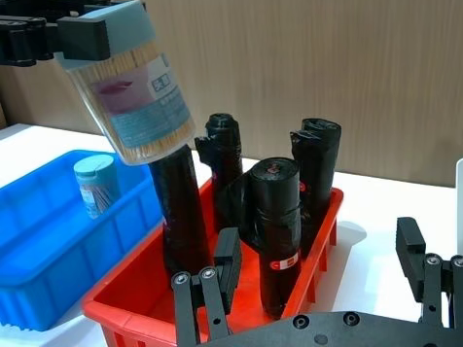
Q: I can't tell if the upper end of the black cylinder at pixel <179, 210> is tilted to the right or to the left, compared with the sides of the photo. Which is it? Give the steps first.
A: Ends: upper <170, 148>; lower <189, 275>
Result: to the left
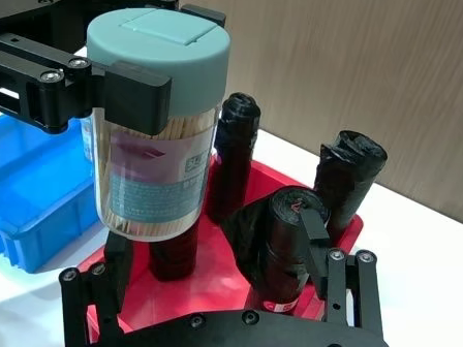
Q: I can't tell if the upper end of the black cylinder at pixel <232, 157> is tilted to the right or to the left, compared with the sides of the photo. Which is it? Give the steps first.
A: Ends: upper <244, 93>; lower <219, 224>
Result: to the right
